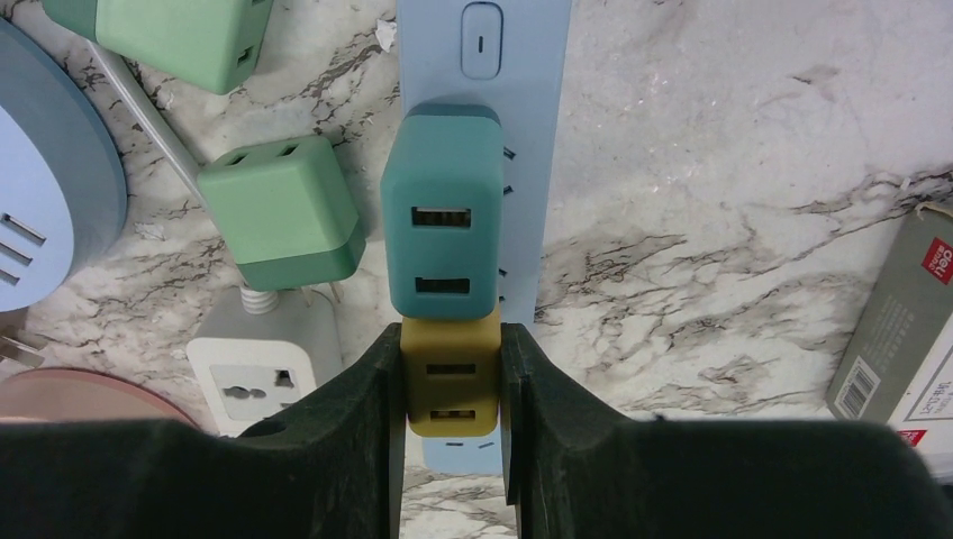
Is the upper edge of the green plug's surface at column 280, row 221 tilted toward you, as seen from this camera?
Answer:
Yes.
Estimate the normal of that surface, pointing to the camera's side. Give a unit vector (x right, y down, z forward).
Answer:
x=-0.02, y=0.53, z=-0.85
